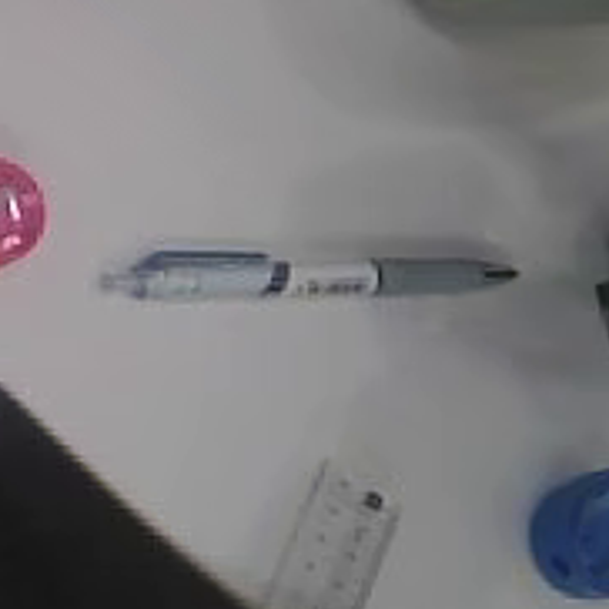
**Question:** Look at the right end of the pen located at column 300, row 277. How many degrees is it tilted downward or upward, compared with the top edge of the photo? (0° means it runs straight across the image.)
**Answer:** 0°

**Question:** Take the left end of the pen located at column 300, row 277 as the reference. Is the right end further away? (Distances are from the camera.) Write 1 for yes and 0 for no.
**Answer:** 1

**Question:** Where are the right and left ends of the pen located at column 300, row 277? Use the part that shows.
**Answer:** column 517, row 278 and column 101, row 276

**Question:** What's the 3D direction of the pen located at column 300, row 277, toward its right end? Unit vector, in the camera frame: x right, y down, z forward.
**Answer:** x=0.84, y=-0.02, z=0.54

